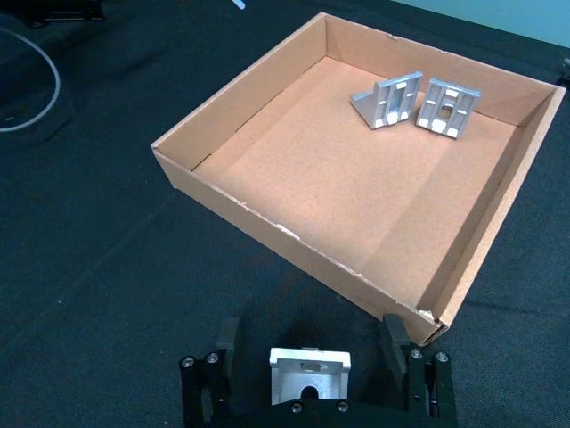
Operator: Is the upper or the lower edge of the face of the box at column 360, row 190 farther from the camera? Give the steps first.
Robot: Normal (right, down, forward): (-0.05, -0.55, -0.83)
Result: the upper edge
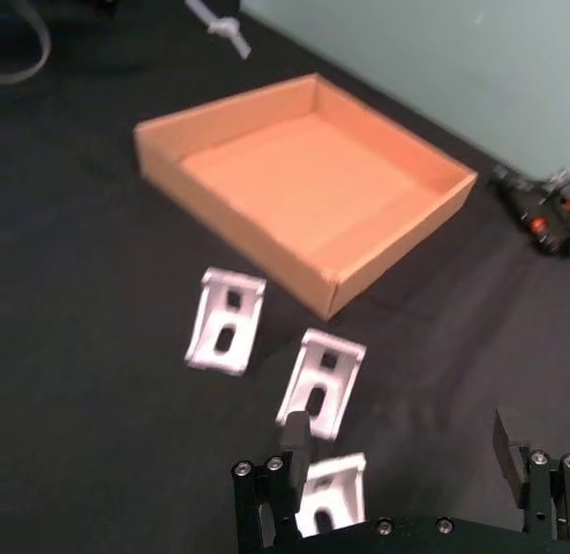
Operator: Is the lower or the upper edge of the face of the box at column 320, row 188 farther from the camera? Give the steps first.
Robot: Normal (right, down, forward): (0.12, -0.65, -0.75)
Result: the upper edge
